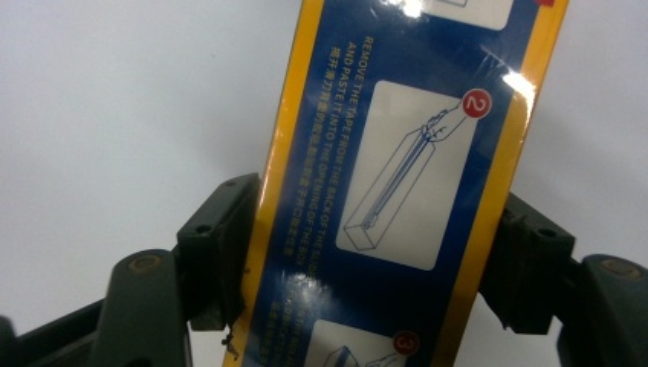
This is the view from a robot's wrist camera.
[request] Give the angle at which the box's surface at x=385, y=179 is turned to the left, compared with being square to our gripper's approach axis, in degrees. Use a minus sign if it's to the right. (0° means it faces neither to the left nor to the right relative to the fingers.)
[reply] 4
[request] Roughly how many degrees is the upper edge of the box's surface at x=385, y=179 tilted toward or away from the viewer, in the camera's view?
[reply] 7° toward.
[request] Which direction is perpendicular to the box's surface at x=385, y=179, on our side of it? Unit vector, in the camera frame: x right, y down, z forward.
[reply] x=-0.07, y=0.12, z=-0.99
